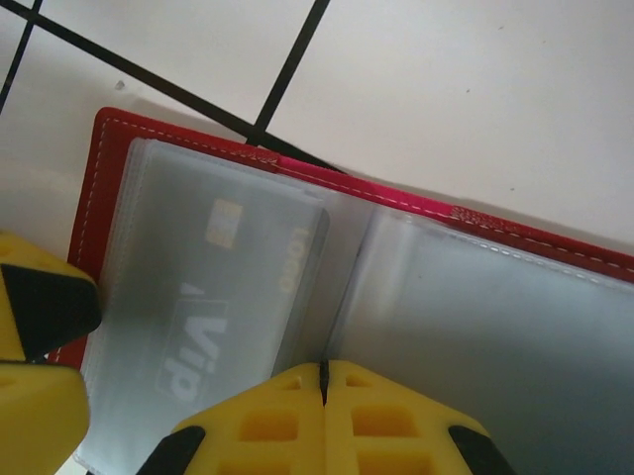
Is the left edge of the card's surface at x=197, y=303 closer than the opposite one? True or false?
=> False
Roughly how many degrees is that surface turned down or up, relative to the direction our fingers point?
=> Up by 26°
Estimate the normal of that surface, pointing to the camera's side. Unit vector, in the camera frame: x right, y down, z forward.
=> (-0.34, 0.01, -0.94)
